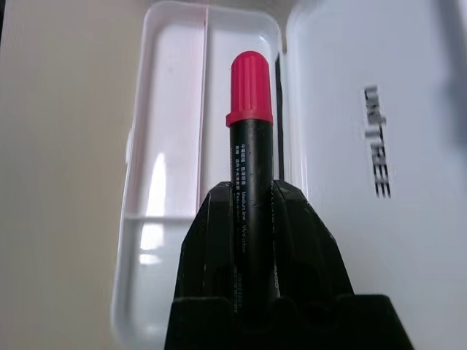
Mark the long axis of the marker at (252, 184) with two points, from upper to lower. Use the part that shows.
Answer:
(248, 51) and (255, 321)
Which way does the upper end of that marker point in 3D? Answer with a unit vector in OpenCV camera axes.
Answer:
x=-0.01, y=-0.99, z=0.16
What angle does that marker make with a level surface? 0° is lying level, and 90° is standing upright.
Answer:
5 deg.
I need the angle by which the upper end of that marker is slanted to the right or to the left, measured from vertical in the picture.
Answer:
1 deg left.
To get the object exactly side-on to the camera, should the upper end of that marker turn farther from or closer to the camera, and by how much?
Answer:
Turn it 9 deg closer to the camera.
